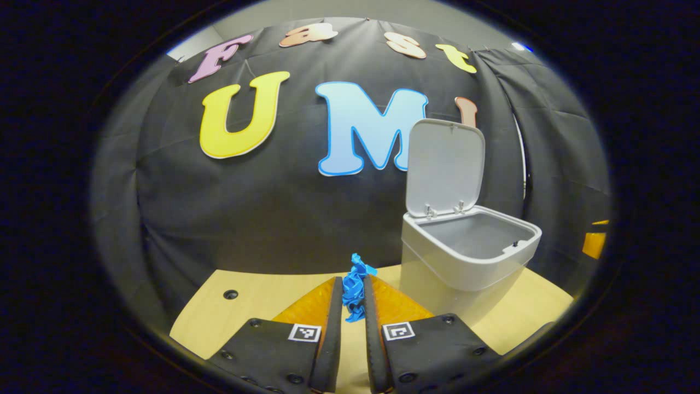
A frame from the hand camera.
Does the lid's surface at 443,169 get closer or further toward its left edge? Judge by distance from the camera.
closer

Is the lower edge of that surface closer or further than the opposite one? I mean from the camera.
further

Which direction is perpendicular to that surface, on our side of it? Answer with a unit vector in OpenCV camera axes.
(0.16, 0.28, -0.95)

